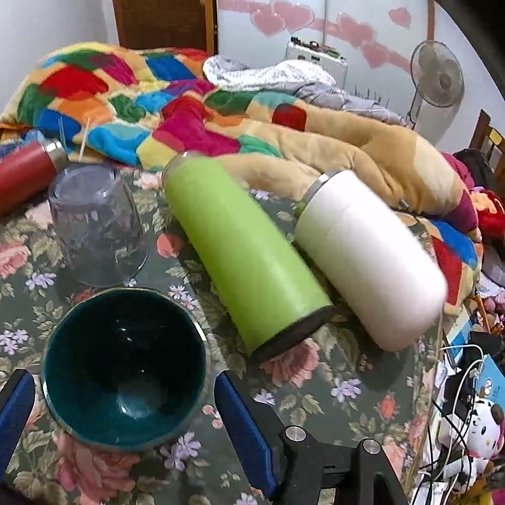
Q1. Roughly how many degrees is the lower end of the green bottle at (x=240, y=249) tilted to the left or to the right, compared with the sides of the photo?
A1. 35° right.

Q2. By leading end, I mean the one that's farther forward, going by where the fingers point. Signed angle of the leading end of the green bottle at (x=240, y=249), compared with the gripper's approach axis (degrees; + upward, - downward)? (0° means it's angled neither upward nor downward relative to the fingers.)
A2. 42

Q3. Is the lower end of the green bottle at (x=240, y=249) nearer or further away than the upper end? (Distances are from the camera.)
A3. Nearer.

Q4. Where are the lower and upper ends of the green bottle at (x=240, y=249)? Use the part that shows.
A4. (x=298, y=344) and (x=171, y=161)

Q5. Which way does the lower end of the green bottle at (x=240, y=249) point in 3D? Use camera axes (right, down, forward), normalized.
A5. x=0.52, y=0.72, z=-0.47

